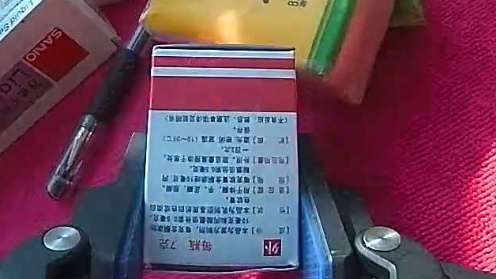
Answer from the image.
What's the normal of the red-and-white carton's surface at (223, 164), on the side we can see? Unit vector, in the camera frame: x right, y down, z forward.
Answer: [0.08, -0.14, -0.99]
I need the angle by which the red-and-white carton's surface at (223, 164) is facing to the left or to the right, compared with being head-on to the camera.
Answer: 2° right
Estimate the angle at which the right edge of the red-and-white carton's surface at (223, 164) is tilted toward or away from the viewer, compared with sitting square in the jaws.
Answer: 1° away
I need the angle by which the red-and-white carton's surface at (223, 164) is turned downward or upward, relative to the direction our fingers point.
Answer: 36° up
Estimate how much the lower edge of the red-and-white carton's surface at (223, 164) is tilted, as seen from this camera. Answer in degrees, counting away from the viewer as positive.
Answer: -5
